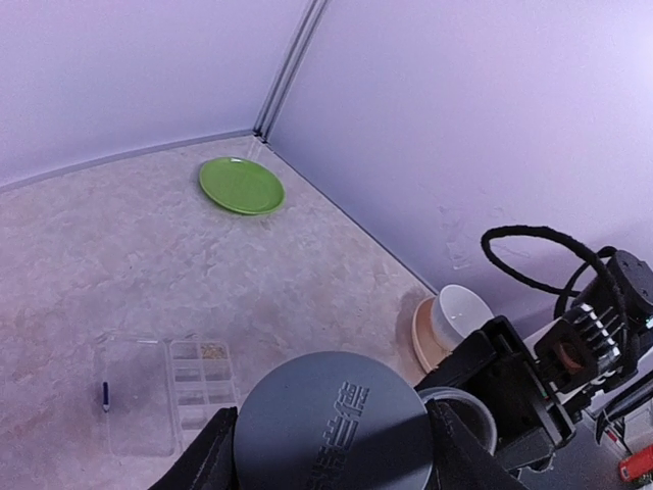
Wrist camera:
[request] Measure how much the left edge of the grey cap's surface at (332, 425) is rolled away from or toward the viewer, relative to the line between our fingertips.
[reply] toward by 5 degrees
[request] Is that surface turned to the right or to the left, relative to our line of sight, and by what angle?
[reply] right by 5 degrees
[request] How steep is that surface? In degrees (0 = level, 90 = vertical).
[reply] 24 degrees
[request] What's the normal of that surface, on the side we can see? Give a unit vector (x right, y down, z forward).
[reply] (0.07, -0.57, -0.82)
